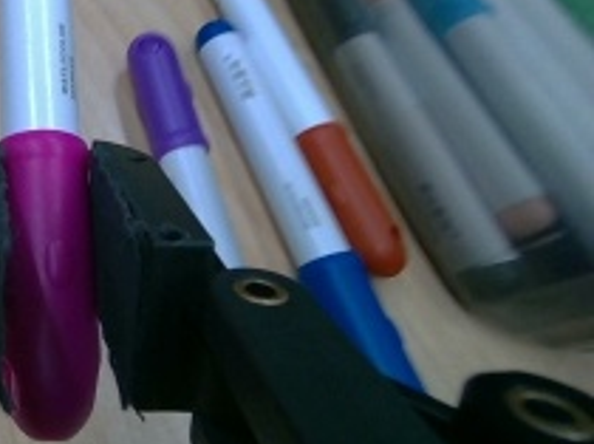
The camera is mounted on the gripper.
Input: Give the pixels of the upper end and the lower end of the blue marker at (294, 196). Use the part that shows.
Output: (206, 25) and (397, 395)
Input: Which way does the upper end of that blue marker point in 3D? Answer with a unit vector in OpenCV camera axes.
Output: [-0.39, -0.88, 0.28]
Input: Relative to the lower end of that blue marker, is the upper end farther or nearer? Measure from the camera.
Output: Farther
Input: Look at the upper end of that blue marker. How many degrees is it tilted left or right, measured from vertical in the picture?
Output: 27° left
